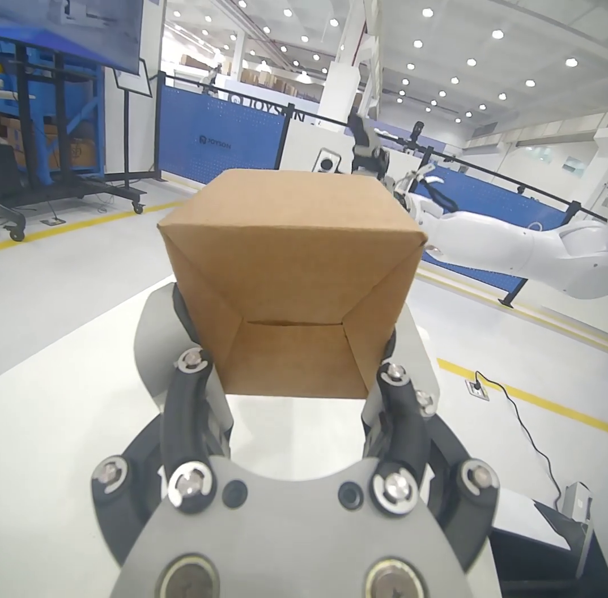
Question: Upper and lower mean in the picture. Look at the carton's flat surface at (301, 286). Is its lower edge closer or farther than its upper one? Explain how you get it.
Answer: Normal (right, down, forward): x=-0.02, y=0.61, z=-0.79
Result: Farther.

